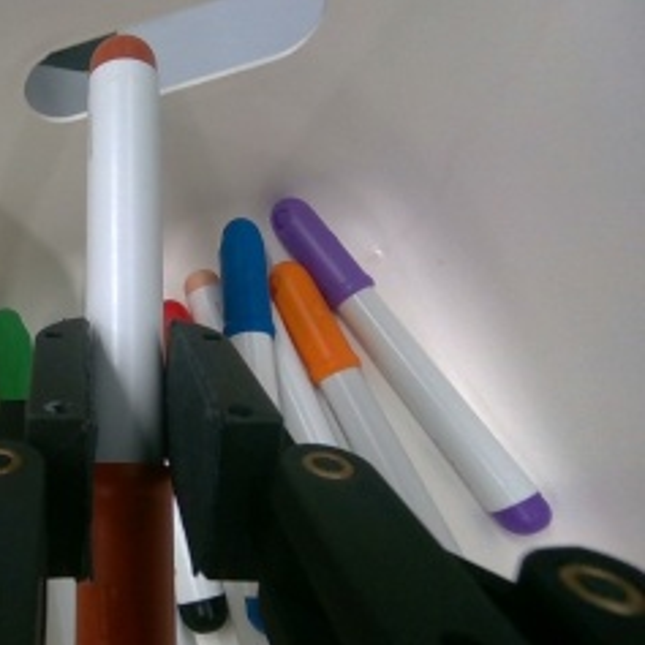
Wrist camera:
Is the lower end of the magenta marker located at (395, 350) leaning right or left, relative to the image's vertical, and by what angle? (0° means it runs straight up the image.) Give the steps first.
Ends: lower (533, 532); upper (281, 200)
Result: right by 37°

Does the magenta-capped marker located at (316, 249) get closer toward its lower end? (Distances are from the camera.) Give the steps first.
Ends: lower (354, 295); upper (279, 203)
Axis, upper to lower (right, down, forward): (0.57, 0.80, -0.18)
Result: yes

